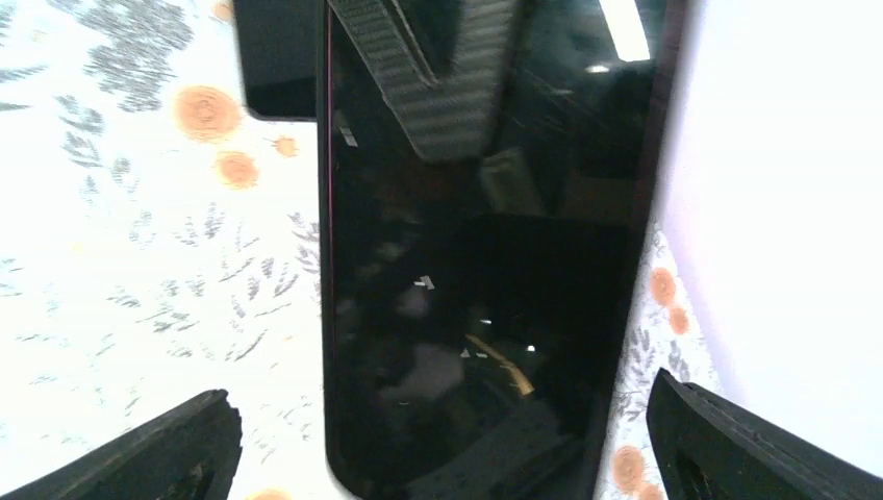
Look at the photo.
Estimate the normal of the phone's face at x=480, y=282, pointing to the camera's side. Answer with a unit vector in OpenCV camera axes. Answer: (-0.34, 0.27, -0.90)
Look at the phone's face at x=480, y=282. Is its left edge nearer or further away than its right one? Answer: further away
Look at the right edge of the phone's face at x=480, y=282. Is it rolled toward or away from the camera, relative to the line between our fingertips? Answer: toward
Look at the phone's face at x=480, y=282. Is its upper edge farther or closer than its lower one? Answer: closer
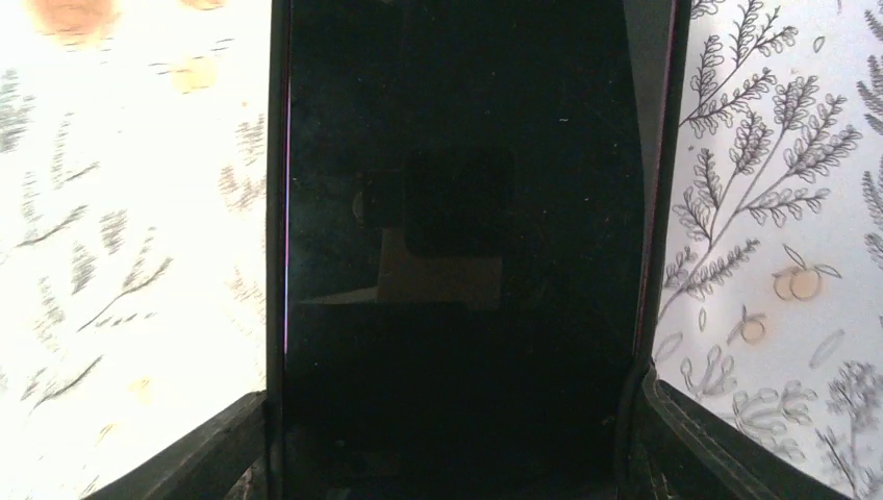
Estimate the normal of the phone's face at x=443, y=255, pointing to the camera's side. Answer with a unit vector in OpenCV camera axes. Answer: (0.04, 0.11, -0.99)
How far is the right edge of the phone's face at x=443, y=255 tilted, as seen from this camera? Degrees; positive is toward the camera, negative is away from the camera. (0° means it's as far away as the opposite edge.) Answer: -2
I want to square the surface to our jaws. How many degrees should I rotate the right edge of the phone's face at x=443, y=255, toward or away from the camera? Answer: turn it toward the camera by 4°
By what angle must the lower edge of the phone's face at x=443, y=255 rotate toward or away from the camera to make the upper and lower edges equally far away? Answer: turn it toward the camera by 7°
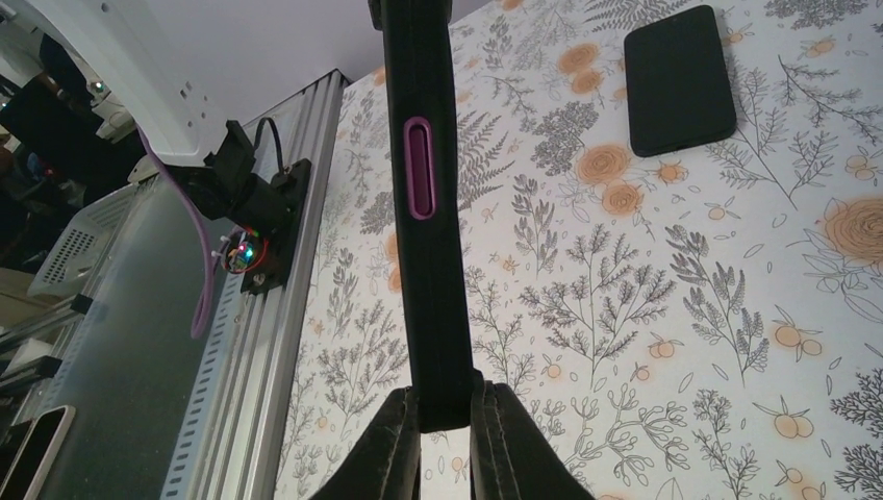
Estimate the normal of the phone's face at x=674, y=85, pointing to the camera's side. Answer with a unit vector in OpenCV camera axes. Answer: (-0.52, -0.49, -0.70)
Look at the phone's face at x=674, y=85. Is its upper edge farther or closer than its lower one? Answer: farther
